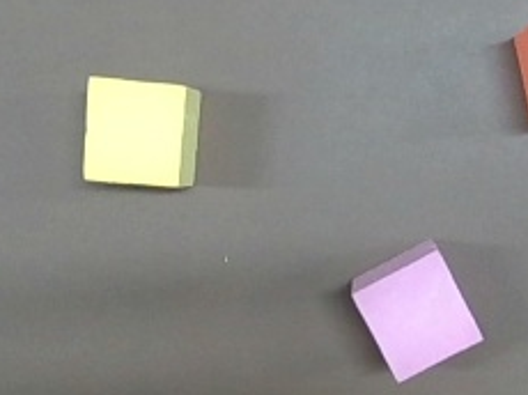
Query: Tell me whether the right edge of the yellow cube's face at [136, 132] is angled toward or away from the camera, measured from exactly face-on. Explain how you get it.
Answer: Normal (right, down, forward): (-0.12, 0.07, -0.99)
Result: Toward.
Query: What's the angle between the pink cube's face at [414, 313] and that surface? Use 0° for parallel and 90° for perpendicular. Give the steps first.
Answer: Normal (right, down, forward): (-0.12, 0.06, -0.99)
Other normal: (-0.12, 0.07, -0.99)
Result: 1 degree.
